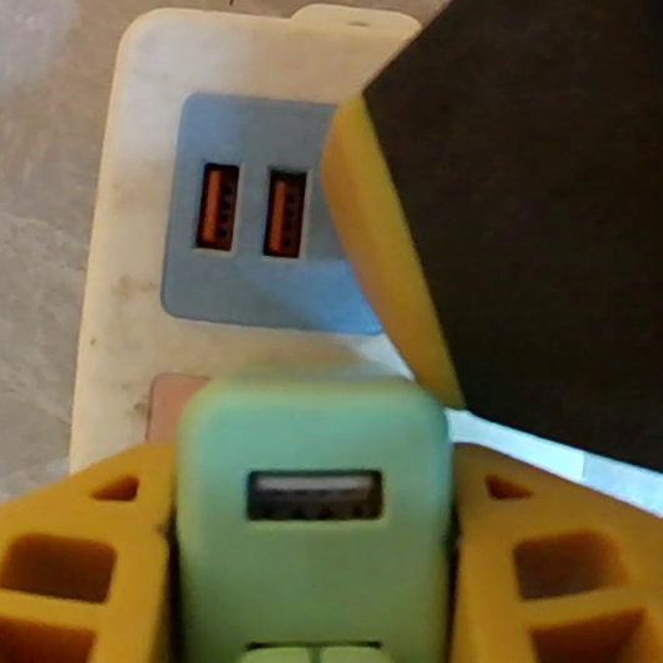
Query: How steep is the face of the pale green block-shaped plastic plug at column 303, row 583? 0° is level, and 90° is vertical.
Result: 2°.
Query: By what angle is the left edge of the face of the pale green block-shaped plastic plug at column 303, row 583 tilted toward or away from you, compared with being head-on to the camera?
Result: 1° toward.
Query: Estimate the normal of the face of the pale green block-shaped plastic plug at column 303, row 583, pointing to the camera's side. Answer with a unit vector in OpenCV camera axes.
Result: (0.04, 0.02, -1.00)
